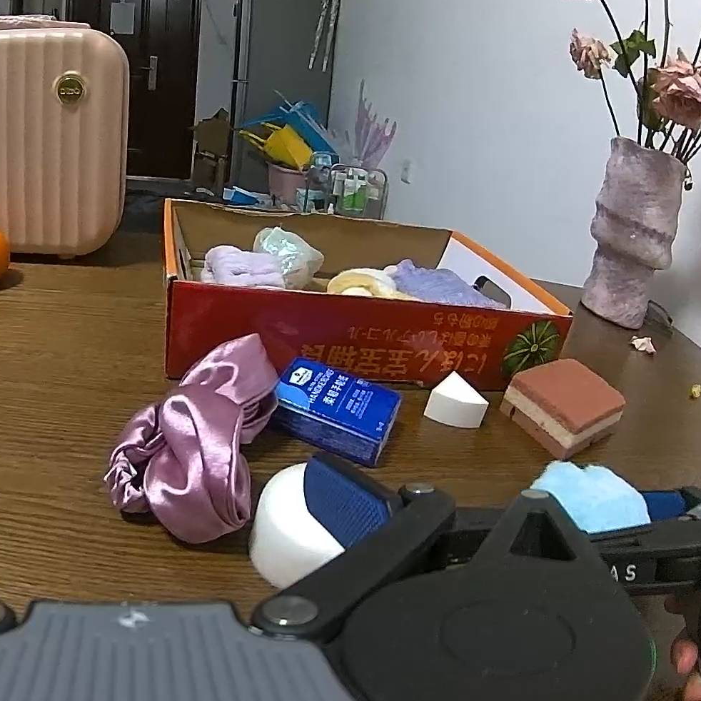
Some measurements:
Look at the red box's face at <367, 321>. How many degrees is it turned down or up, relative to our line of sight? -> 30° down
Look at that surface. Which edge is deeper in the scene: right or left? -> the right edge
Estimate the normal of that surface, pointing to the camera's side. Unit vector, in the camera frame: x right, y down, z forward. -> (0.29, 0.52, -0.80)
